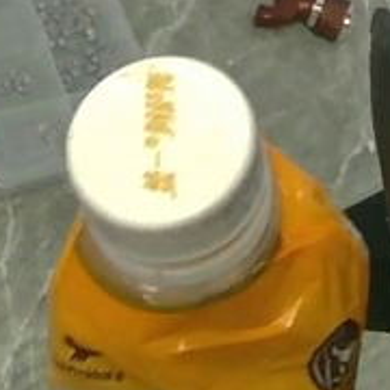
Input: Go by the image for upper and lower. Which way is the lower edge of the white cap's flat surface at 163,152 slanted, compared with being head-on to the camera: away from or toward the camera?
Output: toward
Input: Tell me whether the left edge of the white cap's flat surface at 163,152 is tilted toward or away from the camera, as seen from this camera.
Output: away
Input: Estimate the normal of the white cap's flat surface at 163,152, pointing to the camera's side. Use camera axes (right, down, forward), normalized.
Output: [-0.18, -0.31, -0.93]
